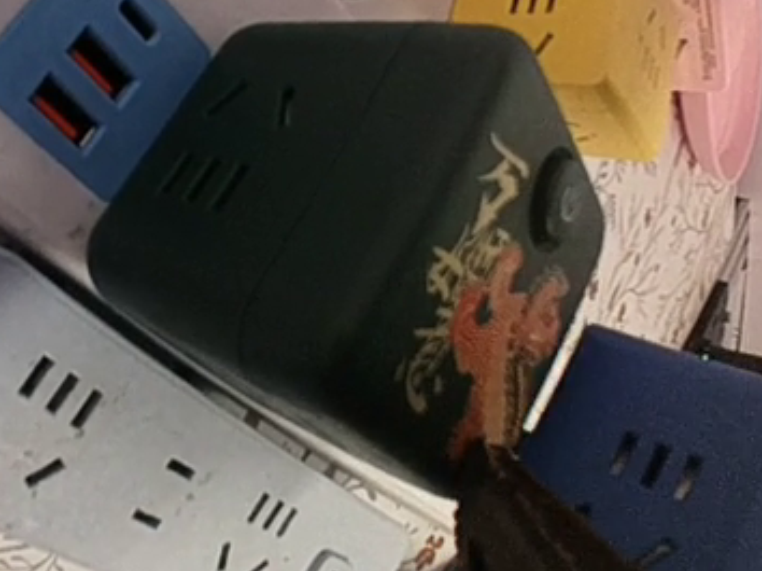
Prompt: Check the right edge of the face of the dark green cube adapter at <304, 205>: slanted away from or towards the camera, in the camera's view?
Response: Towards.

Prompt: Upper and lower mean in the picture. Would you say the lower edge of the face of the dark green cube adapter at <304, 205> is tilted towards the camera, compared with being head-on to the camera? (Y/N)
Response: Y

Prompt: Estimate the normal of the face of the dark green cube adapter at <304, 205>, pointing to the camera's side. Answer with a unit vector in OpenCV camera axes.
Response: x=-0.45, y=-0.45, z=-0.78

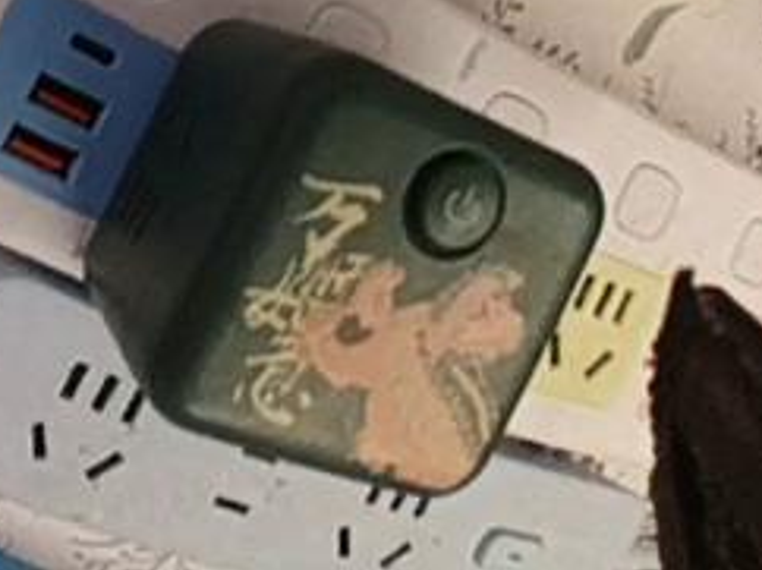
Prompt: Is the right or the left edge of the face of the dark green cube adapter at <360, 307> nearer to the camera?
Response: Left.

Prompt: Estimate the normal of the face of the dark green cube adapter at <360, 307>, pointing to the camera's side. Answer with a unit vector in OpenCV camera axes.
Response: x=0.41, y=0.30, z=-0.86

